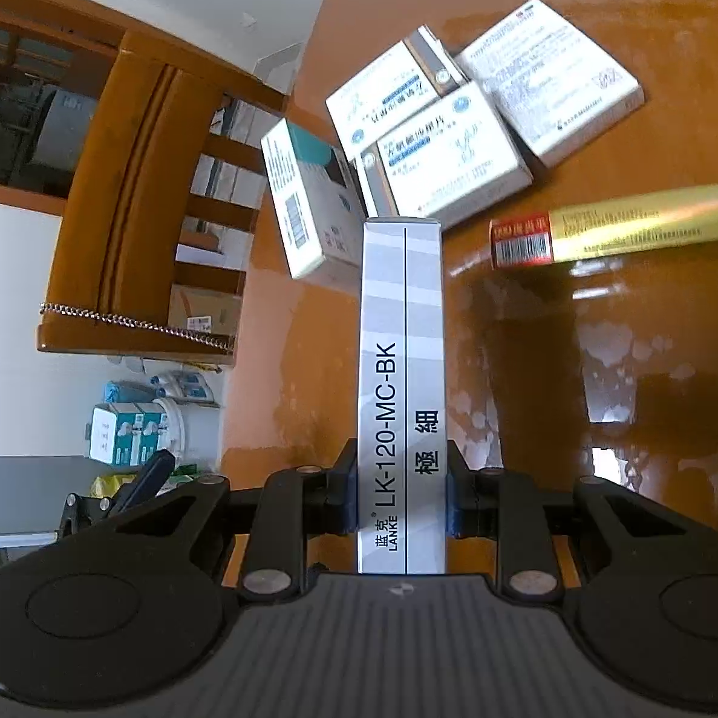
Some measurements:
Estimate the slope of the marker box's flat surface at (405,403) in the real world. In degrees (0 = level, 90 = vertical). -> 37 deg
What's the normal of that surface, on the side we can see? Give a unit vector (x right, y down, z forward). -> [-0.06, -0.19, -0.98]
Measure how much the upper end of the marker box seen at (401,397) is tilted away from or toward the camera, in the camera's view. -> 7 deg away
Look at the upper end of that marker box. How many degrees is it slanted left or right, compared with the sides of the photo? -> 0 deg
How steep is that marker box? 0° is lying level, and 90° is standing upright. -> 5 deg
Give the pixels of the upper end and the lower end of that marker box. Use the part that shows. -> (401,218) and (402,574)
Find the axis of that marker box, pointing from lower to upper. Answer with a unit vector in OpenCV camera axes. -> [0.02, -0.98, 0.19]
